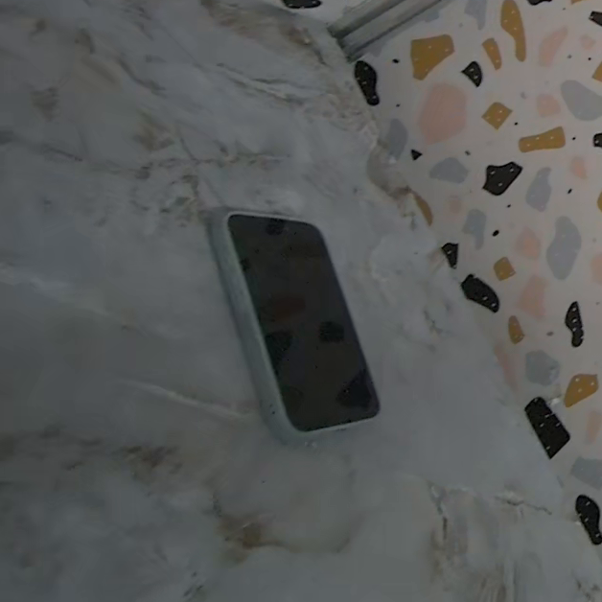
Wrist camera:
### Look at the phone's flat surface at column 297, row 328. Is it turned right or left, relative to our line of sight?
right

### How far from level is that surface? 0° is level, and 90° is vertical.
1°

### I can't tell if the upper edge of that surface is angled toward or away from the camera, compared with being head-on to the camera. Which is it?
away

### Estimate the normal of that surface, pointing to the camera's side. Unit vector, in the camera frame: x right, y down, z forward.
[0.64, -0.46, -0.62]

